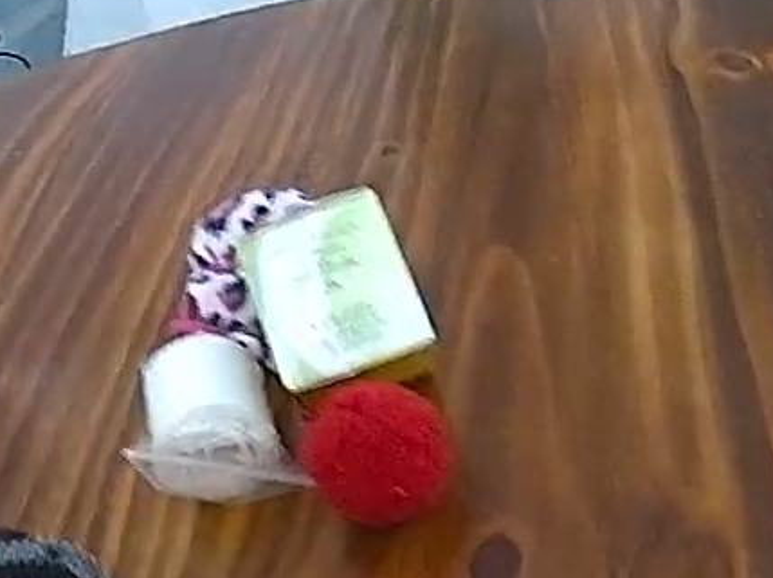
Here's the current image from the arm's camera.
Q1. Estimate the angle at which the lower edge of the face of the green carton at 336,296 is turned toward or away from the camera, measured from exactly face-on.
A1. toward by 17°

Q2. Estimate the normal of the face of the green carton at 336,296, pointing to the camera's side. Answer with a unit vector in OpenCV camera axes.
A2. x=0.01, y=-0.29, z=-0.96

